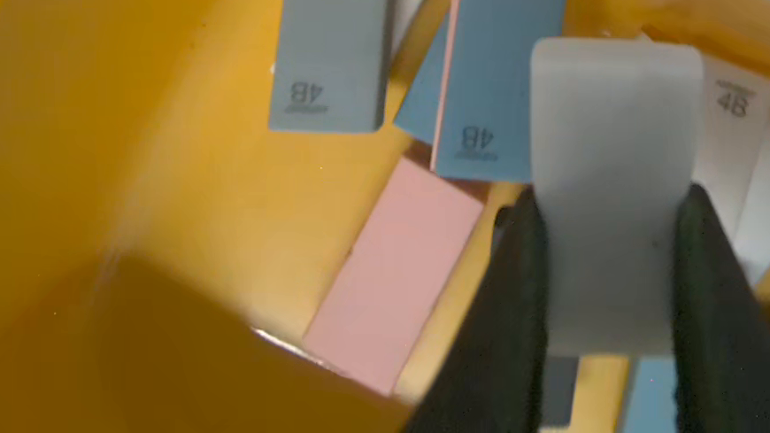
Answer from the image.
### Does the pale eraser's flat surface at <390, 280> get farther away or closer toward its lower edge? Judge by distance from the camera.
Farther away.

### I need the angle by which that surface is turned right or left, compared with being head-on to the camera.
Left by 14 degrees.

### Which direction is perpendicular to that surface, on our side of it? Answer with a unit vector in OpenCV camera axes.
(-0.25, 0.29, -0.92)

